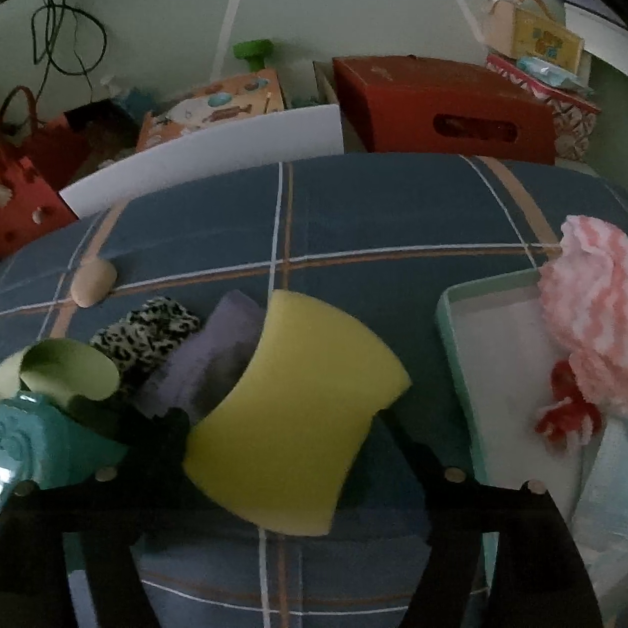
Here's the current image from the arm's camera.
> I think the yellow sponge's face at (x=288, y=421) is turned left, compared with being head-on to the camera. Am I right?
no
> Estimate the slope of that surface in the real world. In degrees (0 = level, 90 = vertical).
23 deg
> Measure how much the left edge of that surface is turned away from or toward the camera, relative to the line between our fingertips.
toward the camera by 6 deg
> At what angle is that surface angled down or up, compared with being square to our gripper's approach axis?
up by 30 deg
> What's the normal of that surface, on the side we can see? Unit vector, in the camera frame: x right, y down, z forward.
(0.23, -0.31, -0.92)
